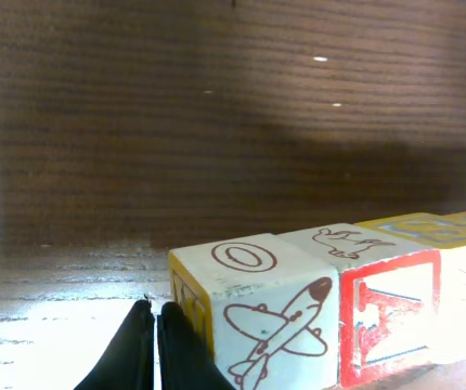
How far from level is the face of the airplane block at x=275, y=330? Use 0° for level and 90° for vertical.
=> 1°
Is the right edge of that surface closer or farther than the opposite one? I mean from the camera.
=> farther
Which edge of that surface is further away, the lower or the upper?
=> lower
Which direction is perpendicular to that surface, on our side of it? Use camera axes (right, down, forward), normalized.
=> [0.43, 0.14, -0.89]
